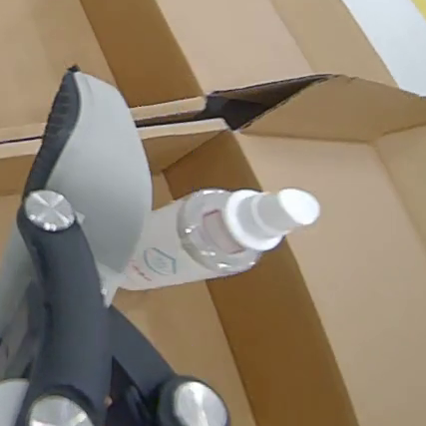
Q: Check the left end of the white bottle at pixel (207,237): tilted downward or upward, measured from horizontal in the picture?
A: down
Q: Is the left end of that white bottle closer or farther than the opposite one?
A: farther
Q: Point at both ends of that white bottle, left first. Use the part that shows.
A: (114,276) and (311,192)
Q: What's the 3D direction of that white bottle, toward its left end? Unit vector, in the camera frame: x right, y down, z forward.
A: (-0.65, 0.37, 0.66)
